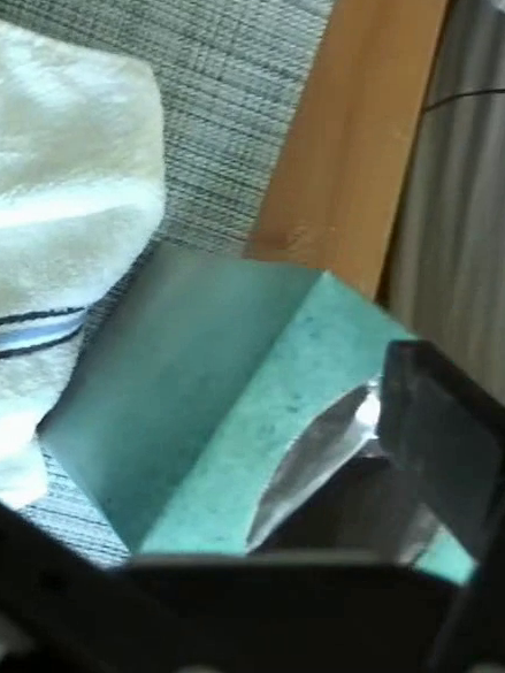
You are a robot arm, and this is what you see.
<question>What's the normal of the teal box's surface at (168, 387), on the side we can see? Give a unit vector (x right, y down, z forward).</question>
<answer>[-0.74, -0.40, -0.54]</answer>
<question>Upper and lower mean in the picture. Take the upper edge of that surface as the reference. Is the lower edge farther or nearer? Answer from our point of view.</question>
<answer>Nearer.</answer>
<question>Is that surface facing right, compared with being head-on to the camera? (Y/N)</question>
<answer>N</answer>
